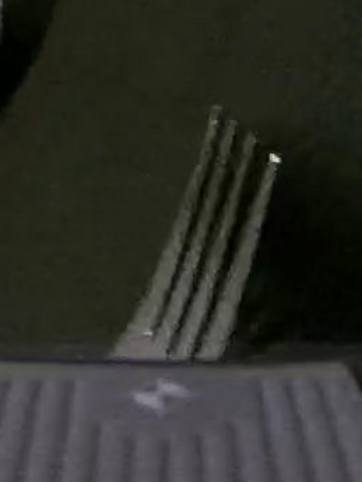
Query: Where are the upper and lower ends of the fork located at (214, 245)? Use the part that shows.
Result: (250, 116) and (176, 372)
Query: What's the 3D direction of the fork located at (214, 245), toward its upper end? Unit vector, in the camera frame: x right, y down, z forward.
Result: [0.25, -0.85, 0.46]
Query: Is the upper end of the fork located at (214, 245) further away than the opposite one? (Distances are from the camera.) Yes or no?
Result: yes
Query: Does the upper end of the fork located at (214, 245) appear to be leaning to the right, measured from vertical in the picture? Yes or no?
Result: yes
